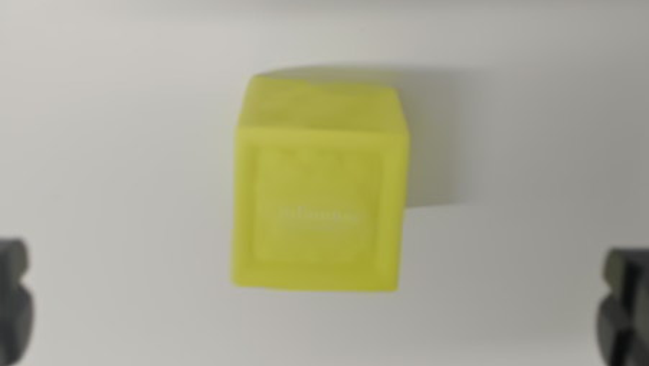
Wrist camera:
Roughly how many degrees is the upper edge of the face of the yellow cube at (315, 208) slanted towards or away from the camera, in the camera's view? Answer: 25° towards the camera.
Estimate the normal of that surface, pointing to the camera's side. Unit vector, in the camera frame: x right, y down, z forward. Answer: x=-0.01, y=0.39, z=-0.92
